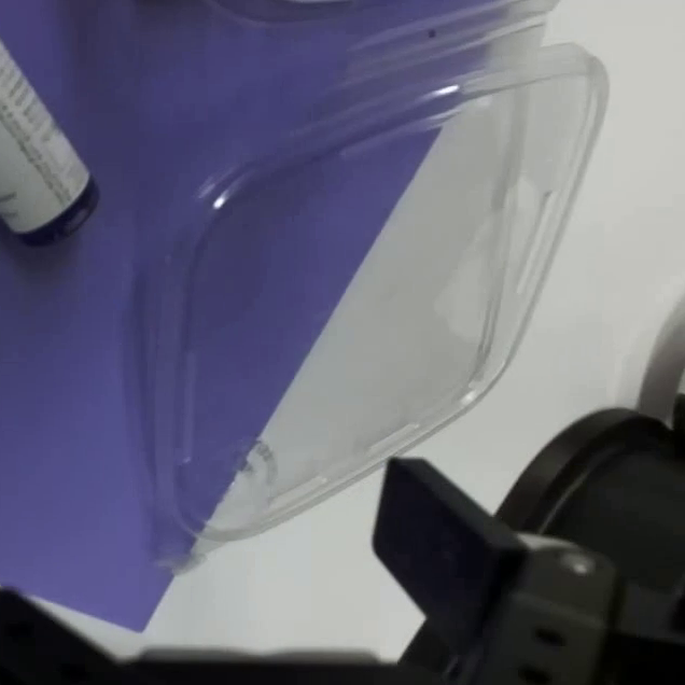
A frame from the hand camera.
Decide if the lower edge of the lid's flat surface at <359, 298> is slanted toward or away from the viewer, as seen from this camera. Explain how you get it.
Normal (right, down, forward): [0.74, 0.25, -0.63]
Result: Away from the viewer

